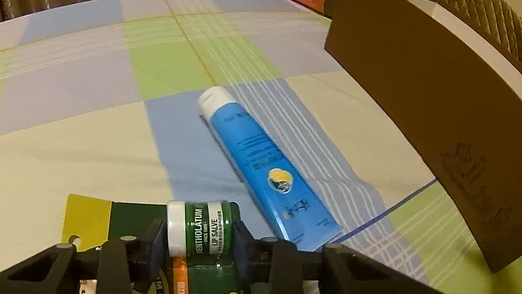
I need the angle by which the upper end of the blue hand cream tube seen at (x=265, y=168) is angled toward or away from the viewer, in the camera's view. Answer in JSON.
{"direction": "away", "degrees": 18}
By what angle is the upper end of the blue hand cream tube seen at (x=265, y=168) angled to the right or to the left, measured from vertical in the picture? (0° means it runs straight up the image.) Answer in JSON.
{"direction": "left", "degrees": 37}
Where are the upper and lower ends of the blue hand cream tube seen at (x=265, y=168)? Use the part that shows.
(x=205, y=91) and (x=321, y=247)
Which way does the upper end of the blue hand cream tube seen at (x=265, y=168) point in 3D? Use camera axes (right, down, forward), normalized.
x=-0.58, y=-0.74, z=0.34
